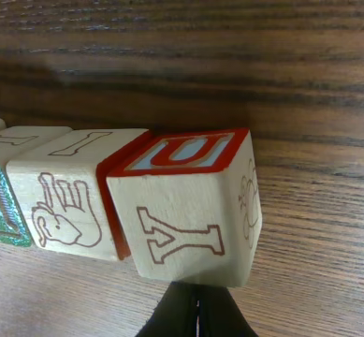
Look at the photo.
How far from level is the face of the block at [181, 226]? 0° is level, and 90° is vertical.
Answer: 3°
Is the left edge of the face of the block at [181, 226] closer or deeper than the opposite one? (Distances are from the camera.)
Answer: deeper
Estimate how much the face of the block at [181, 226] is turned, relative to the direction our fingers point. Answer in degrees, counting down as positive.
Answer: 0
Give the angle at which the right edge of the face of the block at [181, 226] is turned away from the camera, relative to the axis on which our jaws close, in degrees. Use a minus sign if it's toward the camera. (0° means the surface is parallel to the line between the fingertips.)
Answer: -16
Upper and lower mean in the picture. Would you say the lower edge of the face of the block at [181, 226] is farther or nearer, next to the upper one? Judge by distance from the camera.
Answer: farther
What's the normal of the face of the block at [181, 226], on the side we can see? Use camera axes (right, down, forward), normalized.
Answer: x=-0.32, y=0.40, z=-0.86
